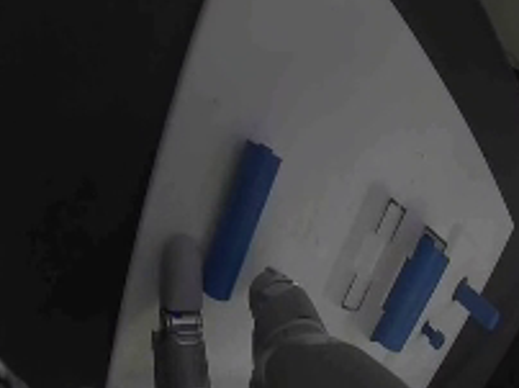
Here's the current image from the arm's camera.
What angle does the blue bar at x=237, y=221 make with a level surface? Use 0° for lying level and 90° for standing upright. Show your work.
Ends: upper x=264, y=145; lower x=211, y=296
Axis, lower to upper (right, down, forward): [0.41, -0.91, -0.11]
Up: [0.51, 0.33, -0.80]
Result: 0 deg
